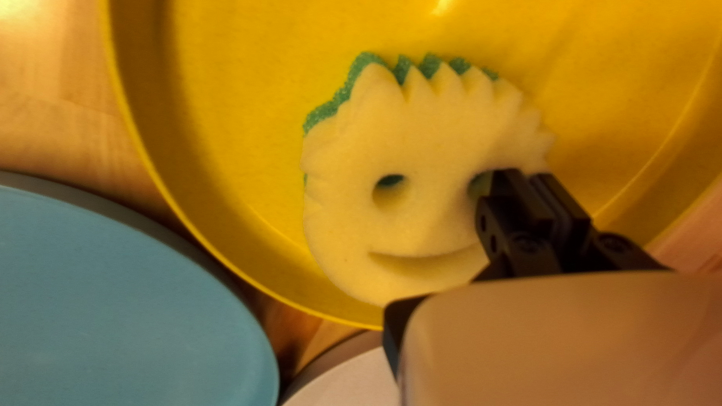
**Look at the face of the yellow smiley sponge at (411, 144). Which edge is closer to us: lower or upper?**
The upper edge.

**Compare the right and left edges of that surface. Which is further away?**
The right edge.

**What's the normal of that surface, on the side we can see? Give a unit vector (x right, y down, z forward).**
[0.14, 0.45, -0.88]

